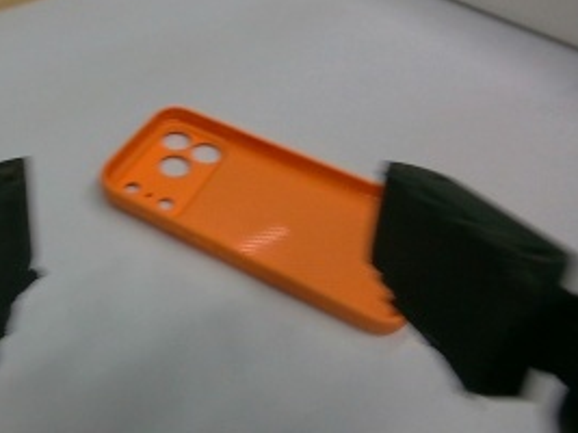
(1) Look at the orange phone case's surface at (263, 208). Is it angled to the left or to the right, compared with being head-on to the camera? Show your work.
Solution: Normal (right, down, forward): [0.19, -0.61, -0.77]
Result: right
